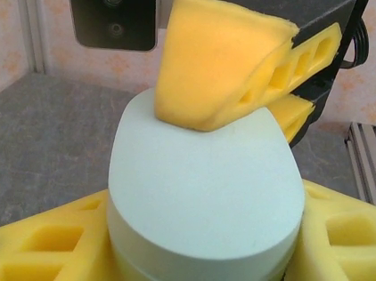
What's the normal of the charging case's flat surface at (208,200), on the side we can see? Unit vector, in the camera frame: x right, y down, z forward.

x=0.09, y=-0.74, z=-0.66

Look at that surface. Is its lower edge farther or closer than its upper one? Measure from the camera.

Closer

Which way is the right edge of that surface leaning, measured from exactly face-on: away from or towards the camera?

Away

